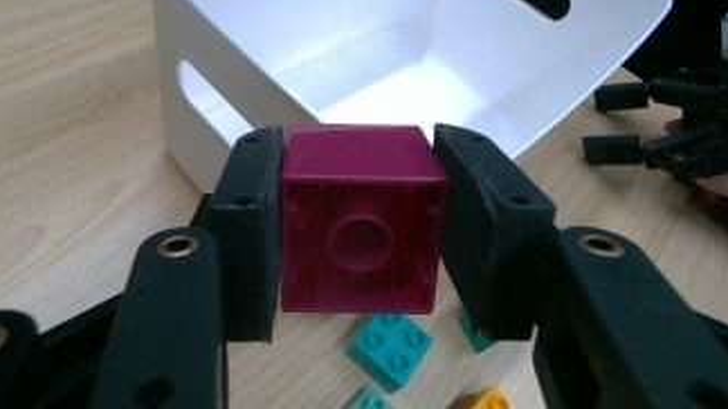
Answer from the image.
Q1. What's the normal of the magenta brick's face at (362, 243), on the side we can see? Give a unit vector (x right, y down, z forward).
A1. x=0.09, y=0.41, z=-0.91

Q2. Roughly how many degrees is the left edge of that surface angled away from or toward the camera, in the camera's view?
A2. 5 degrees toward

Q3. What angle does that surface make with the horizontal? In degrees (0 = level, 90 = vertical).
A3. 56 degrees

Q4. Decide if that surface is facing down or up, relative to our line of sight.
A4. Down

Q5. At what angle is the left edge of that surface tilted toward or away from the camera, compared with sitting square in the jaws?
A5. 1 degree away

